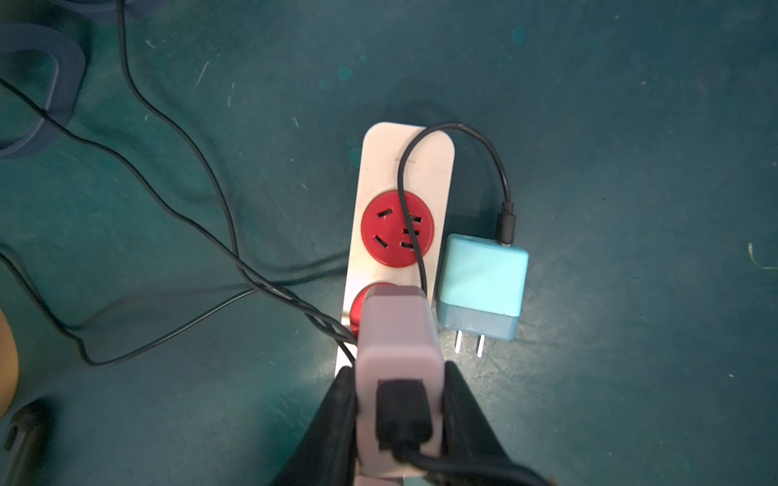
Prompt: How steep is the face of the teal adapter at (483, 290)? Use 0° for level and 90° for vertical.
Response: 4°.

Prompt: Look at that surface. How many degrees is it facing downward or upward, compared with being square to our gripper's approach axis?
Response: Up by 23°.

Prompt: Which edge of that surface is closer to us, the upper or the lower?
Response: Upper.

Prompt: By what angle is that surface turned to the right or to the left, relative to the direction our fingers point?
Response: Left by 8°.

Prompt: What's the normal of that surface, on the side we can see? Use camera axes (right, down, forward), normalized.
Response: x=-0.13, y=0.10, z=-0.99

